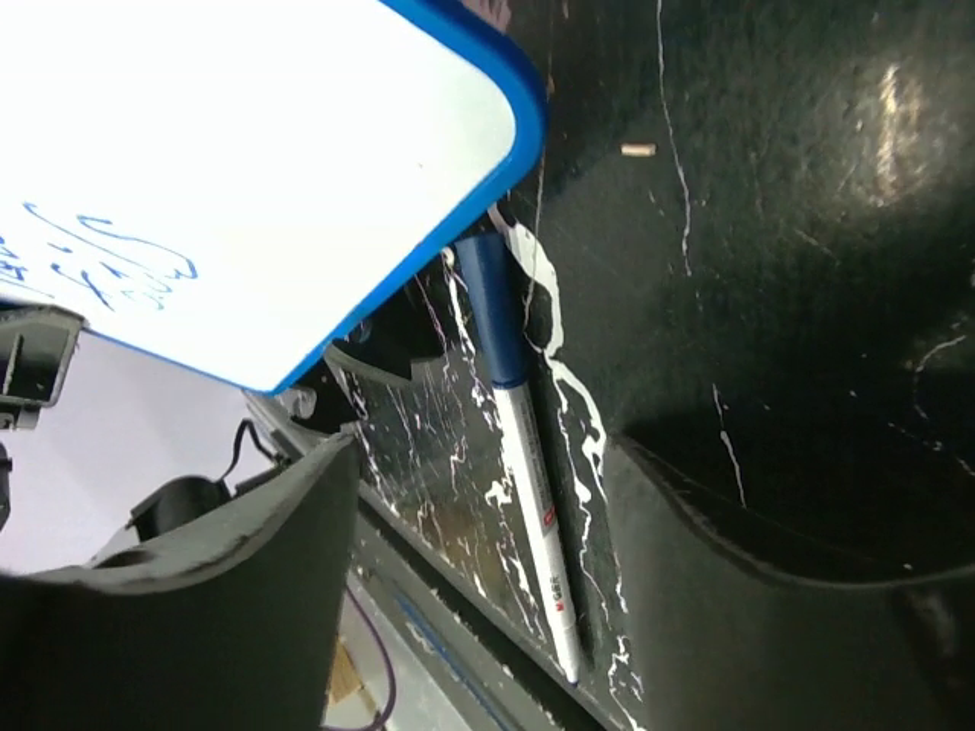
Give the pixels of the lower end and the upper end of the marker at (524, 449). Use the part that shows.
(576, 684) and (476, 235)
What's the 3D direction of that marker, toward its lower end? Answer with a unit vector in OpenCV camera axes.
[0.21, 0.91, 0.36]
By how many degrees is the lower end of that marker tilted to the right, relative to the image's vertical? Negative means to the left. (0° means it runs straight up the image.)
12
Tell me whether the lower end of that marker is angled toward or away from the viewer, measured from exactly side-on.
Away.
